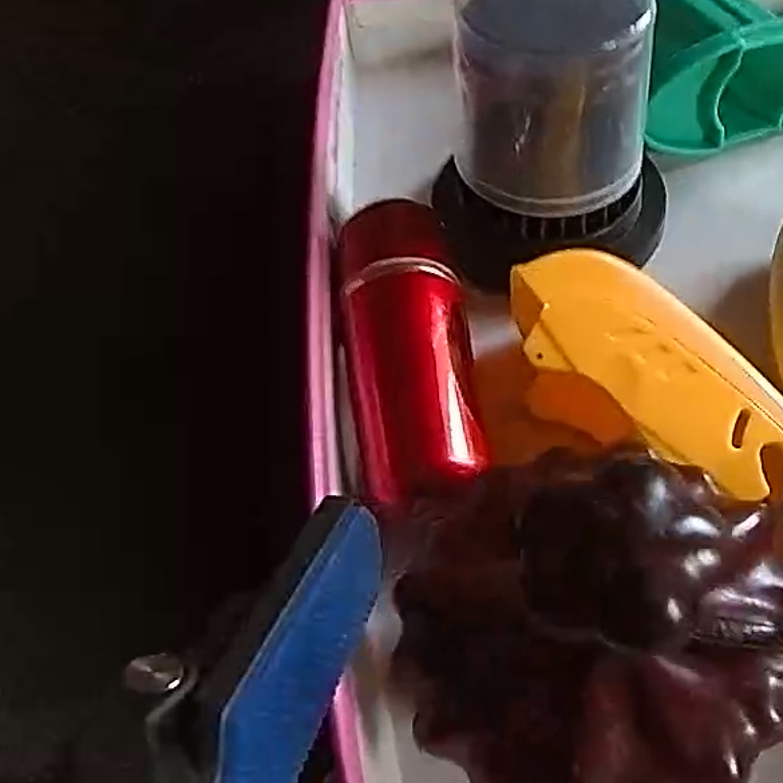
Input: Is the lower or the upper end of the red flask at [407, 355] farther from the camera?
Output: The upper end
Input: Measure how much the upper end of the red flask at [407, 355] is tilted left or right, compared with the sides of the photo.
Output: Left by 8 degrees
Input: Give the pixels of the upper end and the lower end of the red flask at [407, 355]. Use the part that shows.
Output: [388, 200] and [431, 509]
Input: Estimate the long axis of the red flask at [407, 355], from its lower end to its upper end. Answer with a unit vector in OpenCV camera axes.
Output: [-0.11, -0.87, 0.49]
